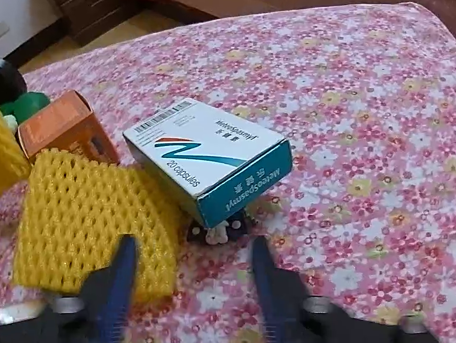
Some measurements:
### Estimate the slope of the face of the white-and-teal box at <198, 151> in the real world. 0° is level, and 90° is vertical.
12 degrees

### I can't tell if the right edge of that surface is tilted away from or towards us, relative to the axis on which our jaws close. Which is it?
towards

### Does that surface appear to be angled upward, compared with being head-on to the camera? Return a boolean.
true

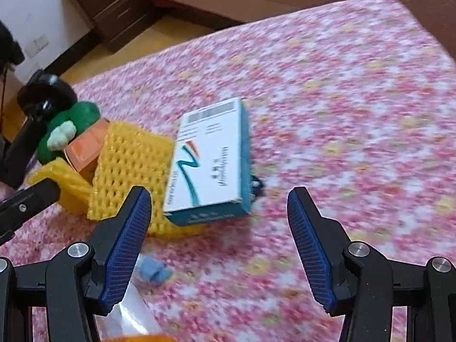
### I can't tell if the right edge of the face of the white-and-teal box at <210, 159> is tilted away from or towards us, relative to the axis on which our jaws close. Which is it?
towards

